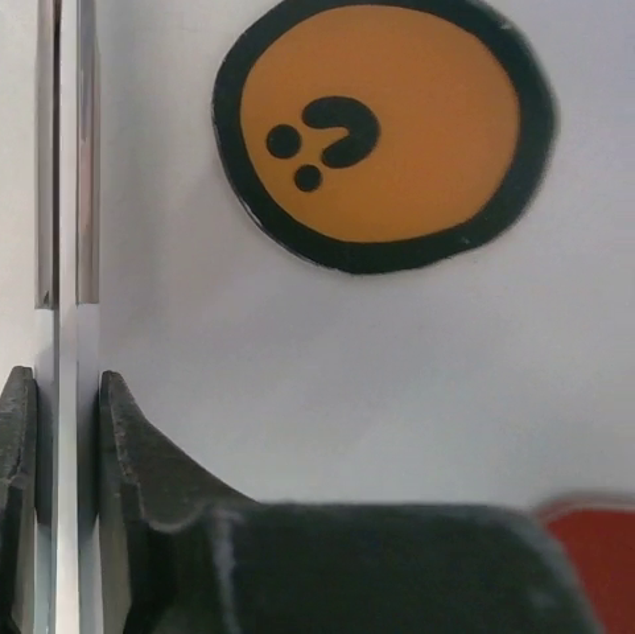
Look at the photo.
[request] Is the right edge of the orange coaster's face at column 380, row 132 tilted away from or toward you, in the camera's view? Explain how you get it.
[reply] Normal (right, down, forward): x=0.34, y=0.02, z=-0.94
Result: away from me
